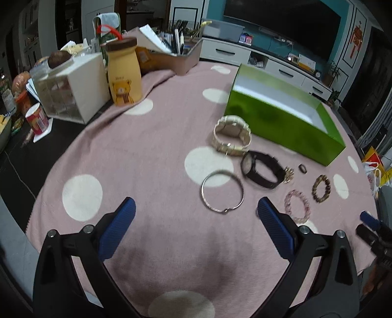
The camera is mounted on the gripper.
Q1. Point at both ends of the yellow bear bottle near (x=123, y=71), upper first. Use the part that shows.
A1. (x=122, y=38) and (x=127, y=105)

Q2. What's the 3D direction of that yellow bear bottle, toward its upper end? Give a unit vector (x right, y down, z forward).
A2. x=0.12, y=-0.66, z=-0.74

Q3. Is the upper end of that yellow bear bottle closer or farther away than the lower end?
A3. closer

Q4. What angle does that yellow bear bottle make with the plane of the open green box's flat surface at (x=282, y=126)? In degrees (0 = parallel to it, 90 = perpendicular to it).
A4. 6 degrees

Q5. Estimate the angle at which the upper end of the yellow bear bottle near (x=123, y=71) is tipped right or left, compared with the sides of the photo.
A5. left by 4 degrees

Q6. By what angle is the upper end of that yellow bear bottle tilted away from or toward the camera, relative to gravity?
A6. away from the camera by 6 degrees

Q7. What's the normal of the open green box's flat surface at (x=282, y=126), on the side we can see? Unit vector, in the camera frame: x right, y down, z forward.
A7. x=-0.33, y=0.75, z=-0.58

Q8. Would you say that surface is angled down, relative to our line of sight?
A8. yep

